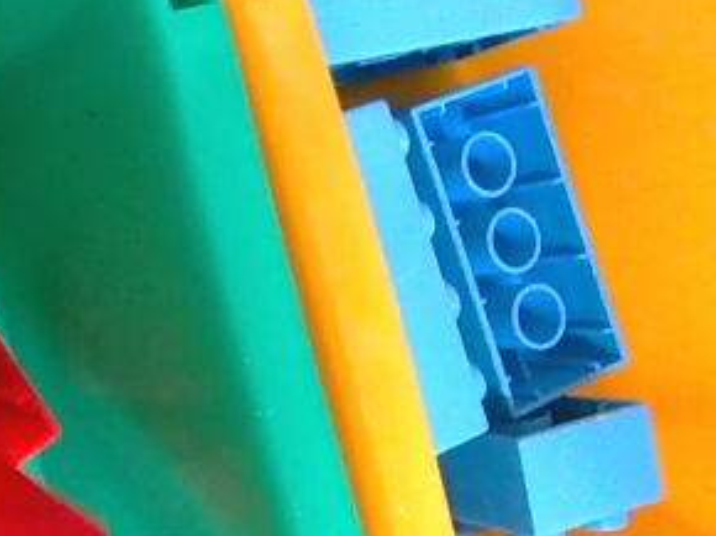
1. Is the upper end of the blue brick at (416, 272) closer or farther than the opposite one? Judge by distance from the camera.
Closer
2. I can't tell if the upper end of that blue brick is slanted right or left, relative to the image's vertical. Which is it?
Left
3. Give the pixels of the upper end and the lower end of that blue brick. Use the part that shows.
(366, 105) and (468, 446)
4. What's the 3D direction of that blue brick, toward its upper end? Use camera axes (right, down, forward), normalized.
[-0.27, -0.96, -0.13]
